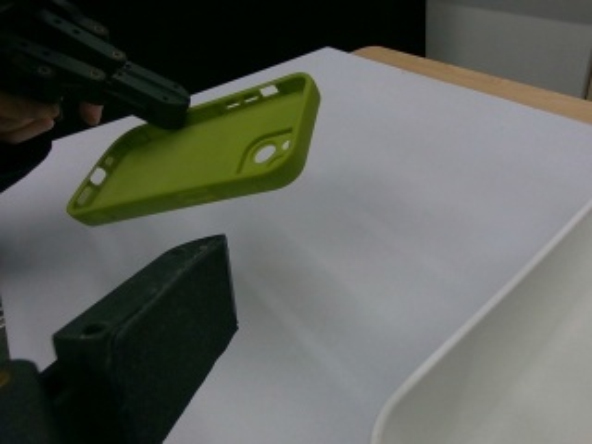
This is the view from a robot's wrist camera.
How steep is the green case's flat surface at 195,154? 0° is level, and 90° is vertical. 19°
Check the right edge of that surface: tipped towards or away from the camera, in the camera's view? Towards the camera
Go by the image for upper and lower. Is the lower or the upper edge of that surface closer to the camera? The lower edge
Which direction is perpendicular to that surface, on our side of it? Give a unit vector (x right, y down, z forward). (-0.51, -0.59, -0.63)
